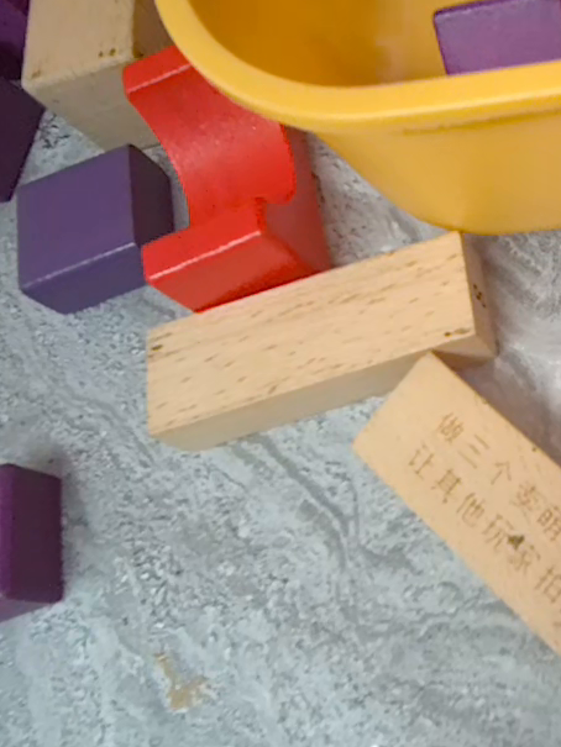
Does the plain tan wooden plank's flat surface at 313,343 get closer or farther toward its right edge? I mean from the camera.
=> Closer
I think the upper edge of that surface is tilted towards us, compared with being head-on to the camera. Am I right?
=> No
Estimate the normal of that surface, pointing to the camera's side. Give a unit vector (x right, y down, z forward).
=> x=-0.52, y=-0.30, z=-0.80
